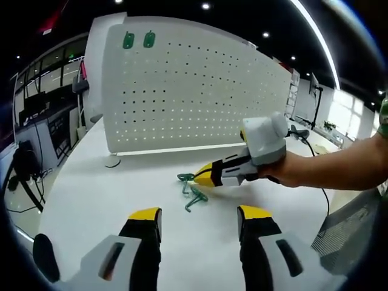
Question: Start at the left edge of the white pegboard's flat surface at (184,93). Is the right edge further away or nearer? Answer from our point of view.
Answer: Further away.

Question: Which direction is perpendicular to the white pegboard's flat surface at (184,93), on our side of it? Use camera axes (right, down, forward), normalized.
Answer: [0.34, 0.47, -0.81]

